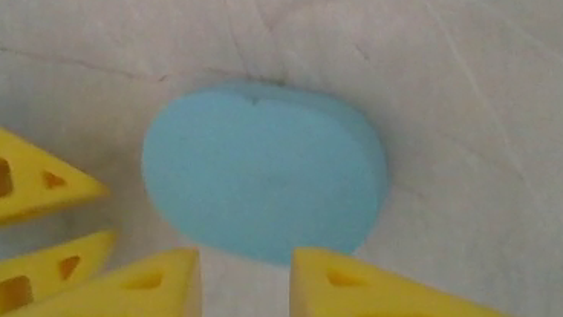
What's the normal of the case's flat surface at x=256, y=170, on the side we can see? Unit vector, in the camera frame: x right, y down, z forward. [-0.33, 0.27, -0.90]
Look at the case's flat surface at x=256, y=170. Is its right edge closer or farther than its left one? Closer
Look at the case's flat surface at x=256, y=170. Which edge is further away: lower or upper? Lower
